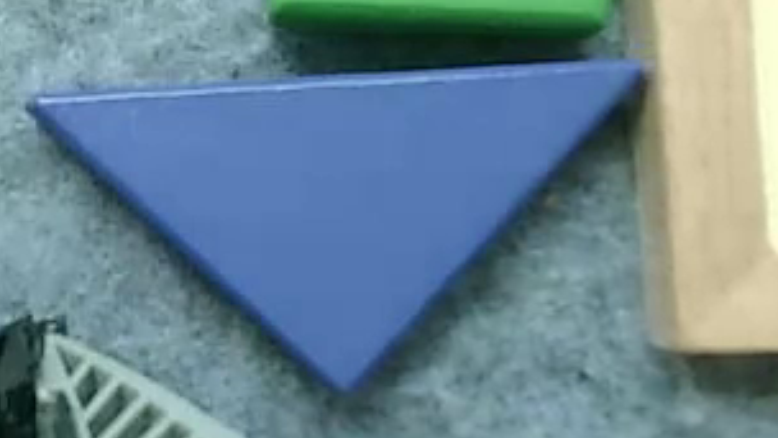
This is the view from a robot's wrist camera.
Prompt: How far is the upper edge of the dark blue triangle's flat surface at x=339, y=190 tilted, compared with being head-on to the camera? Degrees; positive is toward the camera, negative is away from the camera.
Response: -3

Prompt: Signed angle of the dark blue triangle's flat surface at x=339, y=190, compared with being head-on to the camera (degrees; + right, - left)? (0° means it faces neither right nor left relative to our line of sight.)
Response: 7

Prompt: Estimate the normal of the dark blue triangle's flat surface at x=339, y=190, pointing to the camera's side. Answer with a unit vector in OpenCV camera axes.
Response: x=0.16, y=-0.02, z=-0.99

